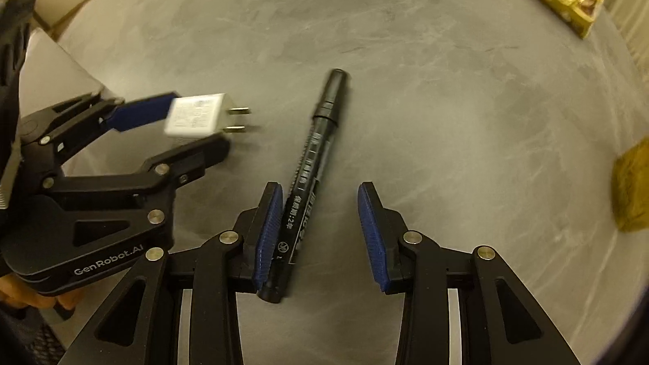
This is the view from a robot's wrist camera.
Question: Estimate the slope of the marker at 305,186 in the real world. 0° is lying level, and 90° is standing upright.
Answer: 3 degrees

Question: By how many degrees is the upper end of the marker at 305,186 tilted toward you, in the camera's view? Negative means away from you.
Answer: -6

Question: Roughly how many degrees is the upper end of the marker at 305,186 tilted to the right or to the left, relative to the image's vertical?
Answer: to the right by 16 degrees

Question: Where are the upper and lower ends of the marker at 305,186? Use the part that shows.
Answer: 339,69 and 270,302

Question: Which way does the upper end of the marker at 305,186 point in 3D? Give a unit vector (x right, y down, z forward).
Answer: (0.27, -0.96, 0.12)

